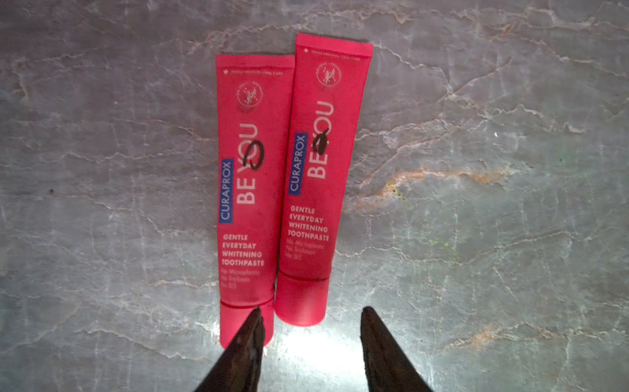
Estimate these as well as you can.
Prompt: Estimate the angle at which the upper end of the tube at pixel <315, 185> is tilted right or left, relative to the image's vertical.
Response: 8 degrees right

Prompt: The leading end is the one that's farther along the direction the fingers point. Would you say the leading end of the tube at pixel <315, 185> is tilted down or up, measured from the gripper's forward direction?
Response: up

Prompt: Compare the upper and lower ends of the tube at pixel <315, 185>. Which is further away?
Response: the upper end

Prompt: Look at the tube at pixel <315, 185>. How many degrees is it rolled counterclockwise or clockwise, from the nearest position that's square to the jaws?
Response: 11 degrees clockwise

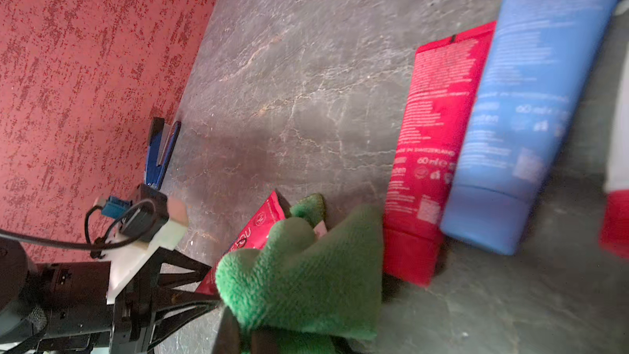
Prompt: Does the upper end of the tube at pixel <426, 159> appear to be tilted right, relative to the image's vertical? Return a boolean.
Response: true

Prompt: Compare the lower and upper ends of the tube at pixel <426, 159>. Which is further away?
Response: the upper end

